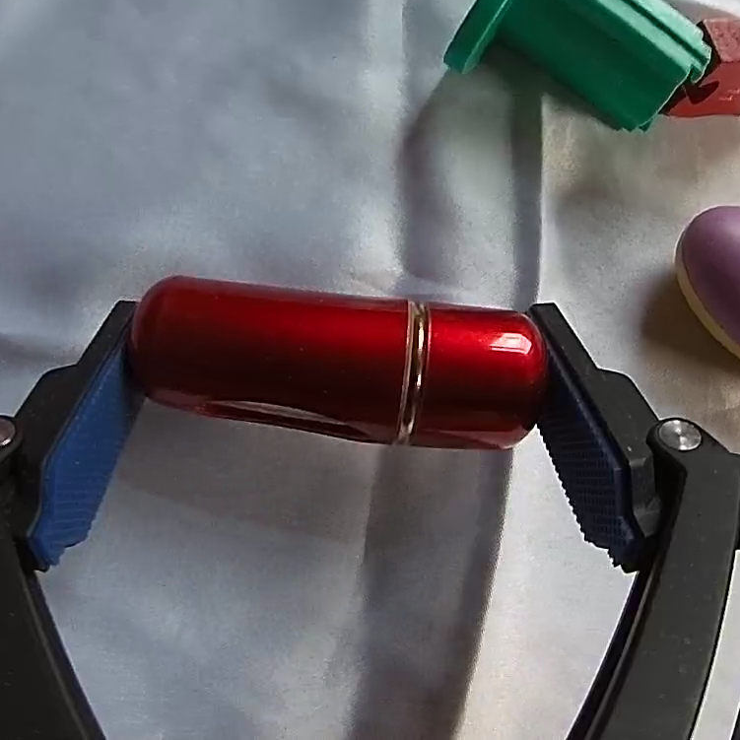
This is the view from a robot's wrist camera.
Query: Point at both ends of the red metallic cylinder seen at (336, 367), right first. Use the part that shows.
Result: (544, 391) and (131, 326)
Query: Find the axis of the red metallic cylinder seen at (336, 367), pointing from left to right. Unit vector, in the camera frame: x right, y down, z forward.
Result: x=0.99, y=0.15, z=0.03
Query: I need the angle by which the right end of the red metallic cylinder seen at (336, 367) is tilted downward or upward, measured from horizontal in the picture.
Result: down by 9 deg
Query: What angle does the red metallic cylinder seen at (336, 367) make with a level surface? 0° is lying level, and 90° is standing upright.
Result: 5 deg
